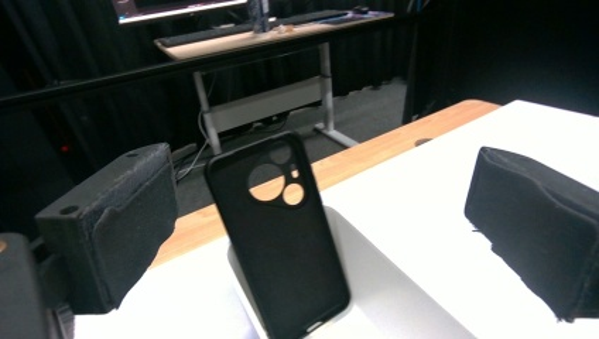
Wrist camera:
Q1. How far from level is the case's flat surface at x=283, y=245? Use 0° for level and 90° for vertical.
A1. 69°

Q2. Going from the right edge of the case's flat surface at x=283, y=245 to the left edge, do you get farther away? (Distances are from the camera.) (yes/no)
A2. no

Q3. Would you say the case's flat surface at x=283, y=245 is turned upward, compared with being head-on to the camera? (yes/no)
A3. no

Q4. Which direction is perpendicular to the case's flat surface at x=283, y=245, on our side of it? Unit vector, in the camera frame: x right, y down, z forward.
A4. (0.41, 0.08, -0.91)

